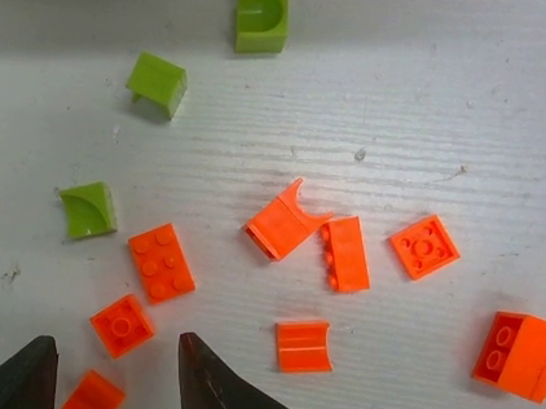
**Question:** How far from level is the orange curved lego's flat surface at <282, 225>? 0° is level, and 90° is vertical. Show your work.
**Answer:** Normal (right, down, forward): [0.12, -0.10, -0.99]
Up: [0.13, -0.13, -0.98]
Result: 1°

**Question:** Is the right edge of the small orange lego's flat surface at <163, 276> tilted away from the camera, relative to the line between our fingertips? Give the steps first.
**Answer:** Normal (right, down, forward): [0.10, -0.01, -0.99]
Line between the fingertips: [0.97, 0.01, 0.25]
Result: Nope

